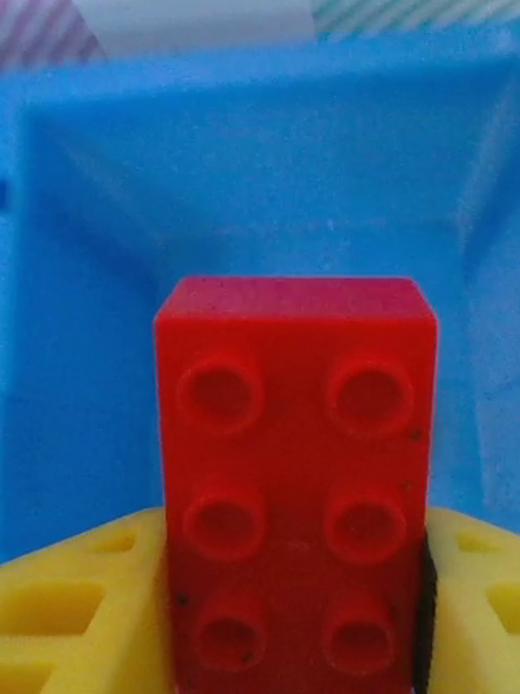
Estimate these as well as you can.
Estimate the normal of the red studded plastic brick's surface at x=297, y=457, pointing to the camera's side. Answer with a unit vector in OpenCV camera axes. [-0.07, 0.31, -0.95]
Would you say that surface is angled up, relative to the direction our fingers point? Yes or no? Yes
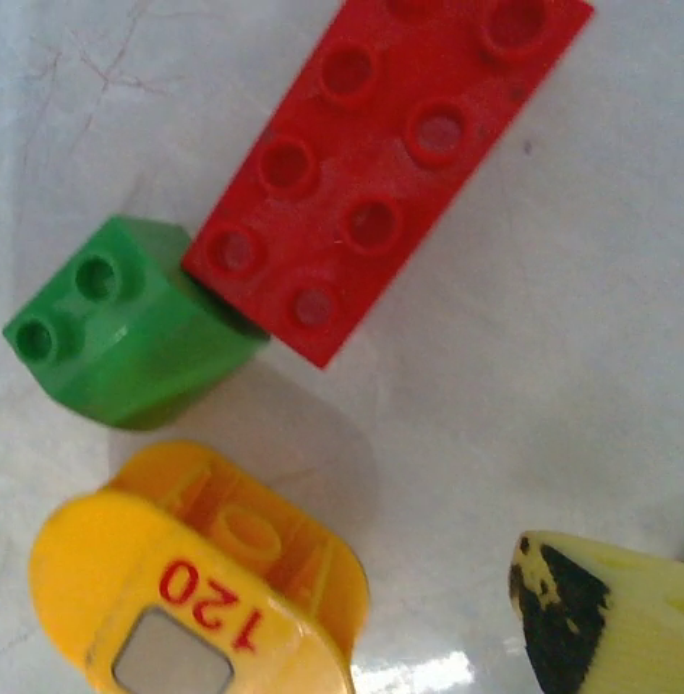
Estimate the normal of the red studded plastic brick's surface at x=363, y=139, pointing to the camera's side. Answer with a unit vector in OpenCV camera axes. [-0.10, 0.17, -0.98]
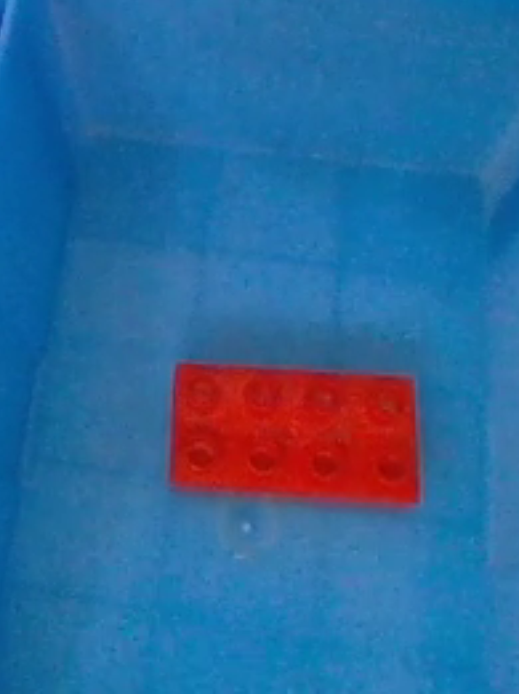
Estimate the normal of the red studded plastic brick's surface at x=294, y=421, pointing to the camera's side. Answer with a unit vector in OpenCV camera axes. [0.07, -0.18, -0.98]
